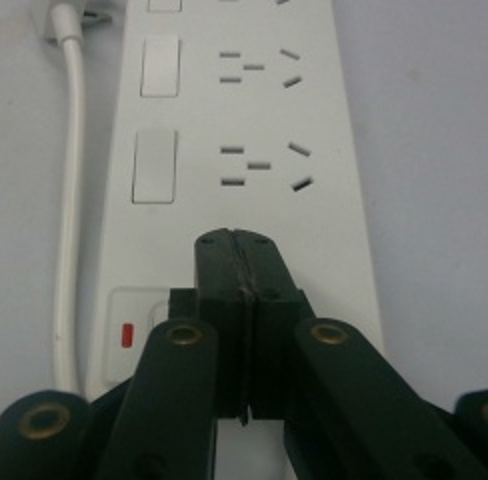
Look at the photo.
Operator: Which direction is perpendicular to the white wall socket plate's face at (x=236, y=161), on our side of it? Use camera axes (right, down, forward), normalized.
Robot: (0.10, -0.38, -0.92)
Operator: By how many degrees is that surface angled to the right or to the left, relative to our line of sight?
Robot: to the right by 6 deg
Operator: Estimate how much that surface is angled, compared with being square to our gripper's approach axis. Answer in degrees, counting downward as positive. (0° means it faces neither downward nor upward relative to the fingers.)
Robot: -40
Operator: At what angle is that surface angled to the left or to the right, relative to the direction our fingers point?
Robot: to the left by 1 deg
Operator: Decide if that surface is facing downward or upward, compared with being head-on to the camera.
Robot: upward
